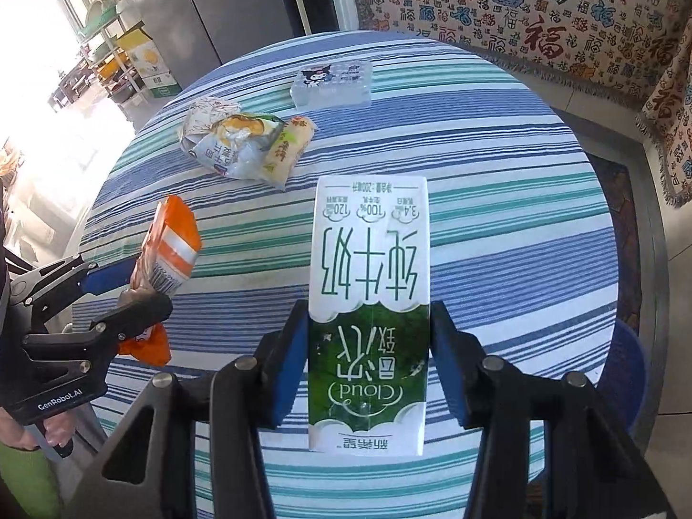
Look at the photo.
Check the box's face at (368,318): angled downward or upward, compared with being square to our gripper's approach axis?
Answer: Up
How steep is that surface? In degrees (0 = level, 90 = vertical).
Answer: 12°
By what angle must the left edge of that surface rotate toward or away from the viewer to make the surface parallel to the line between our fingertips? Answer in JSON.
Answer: {"turn": "toward", "degrees": 2}
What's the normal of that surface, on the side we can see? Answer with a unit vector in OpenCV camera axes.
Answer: x=-0.11, y=-0.19, z=-0.98
